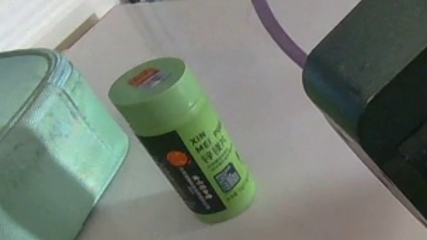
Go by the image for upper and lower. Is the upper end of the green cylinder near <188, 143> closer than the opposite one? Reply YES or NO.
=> YES
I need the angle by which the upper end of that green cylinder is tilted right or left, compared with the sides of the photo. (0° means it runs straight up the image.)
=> 32° left.
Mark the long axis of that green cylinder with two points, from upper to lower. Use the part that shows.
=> <139, 65> and <234, 215>
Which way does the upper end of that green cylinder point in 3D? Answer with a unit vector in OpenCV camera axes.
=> [-0.41, -0.79, -0.46]
